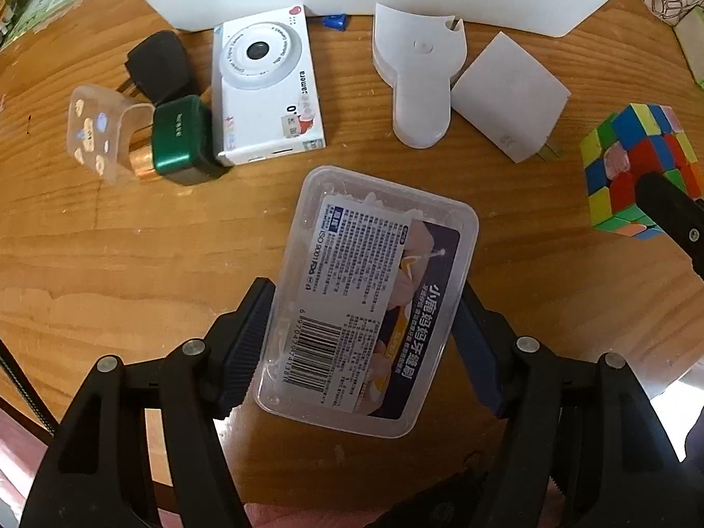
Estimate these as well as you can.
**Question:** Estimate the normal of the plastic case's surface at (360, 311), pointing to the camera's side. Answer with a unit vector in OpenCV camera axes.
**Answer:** [0.00, 0.10, -1.00]

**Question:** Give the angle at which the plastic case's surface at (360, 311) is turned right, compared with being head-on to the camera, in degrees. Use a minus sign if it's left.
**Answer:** 1

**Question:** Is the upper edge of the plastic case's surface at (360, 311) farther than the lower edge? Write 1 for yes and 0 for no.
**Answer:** 0

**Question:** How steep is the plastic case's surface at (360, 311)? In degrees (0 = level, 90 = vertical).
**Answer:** 4°

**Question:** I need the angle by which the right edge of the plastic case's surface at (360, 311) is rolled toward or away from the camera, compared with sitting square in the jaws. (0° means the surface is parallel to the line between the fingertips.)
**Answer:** 0°

